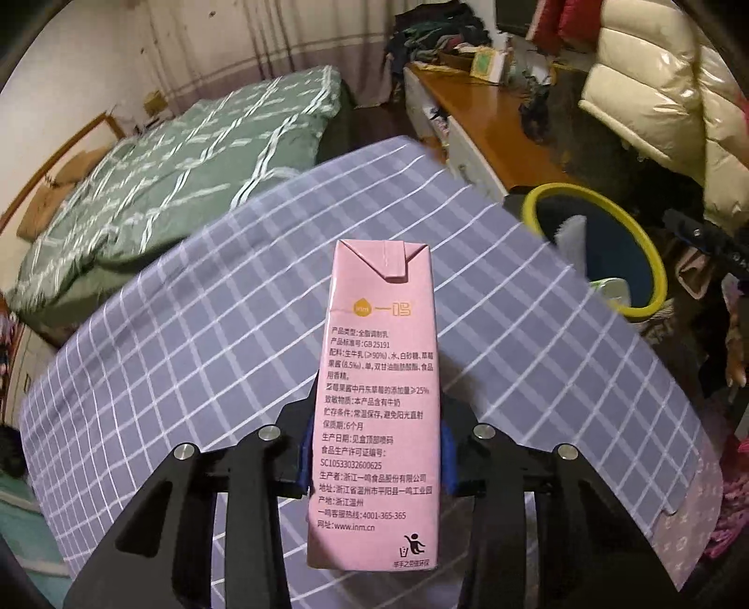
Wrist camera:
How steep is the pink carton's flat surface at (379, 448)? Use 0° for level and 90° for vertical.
10 degrees

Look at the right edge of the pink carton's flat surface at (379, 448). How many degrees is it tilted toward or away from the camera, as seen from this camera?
6 degrees away

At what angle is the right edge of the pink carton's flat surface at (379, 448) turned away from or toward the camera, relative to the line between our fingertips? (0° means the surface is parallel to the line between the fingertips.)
4 degrees away

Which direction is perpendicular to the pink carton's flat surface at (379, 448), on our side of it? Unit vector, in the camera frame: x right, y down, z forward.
x=0.09, y=-0.54, z=-0.84

